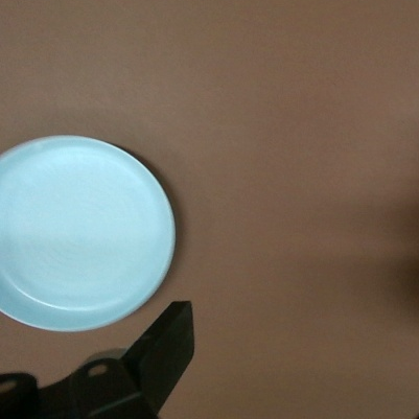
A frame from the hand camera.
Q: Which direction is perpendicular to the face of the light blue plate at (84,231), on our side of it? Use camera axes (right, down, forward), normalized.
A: [-0.14, 0.12, -0.98]
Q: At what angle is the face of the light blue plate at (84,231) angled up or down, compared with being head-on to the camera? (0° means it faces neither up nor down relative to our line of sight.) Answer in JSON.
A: {"direction": "down", "degrees": 10}
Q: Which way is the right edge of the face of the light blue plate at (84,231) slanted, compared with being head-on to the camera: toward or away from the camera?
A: Toward
